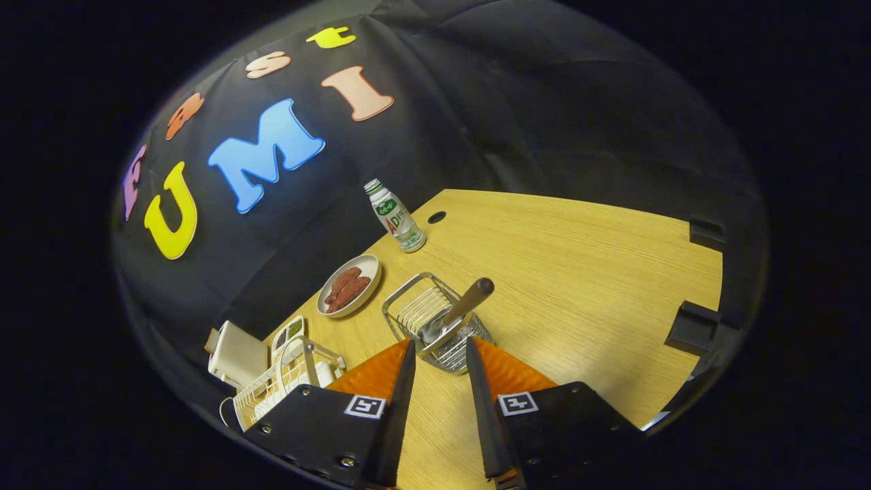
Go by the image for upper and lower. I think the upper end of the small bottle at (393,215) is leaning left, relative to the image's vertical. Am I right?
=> Yes
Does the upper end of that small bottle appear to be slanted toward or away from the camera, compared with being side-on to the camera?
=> Toward the camera
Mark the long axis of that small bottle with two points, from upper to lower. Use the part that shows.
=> (369,181) and (418,248)
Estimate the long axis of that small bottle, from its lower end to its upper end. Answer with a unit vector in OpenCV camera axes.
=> (-0.48, -0.77, -0.42)
